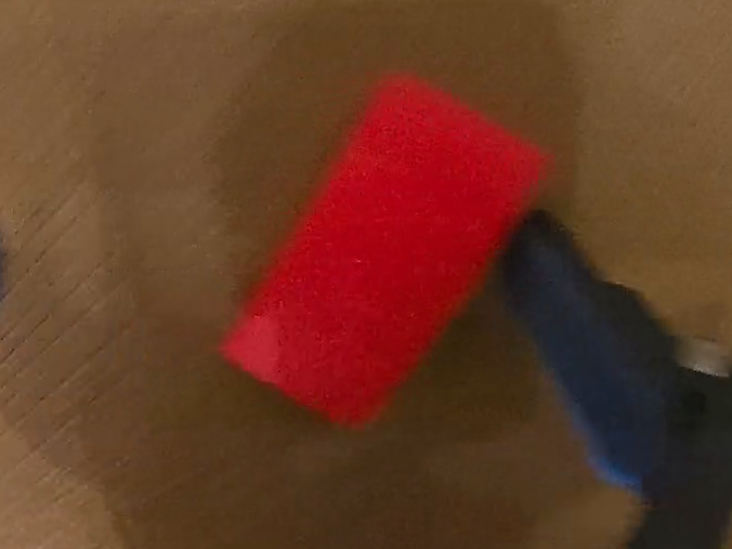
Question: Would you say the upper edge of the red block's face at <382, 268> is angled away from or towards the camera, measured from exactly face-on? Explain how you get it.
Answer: Normal (right, down, forward): x=-0.19, y=0.21, z=-0.96
Result: Towards

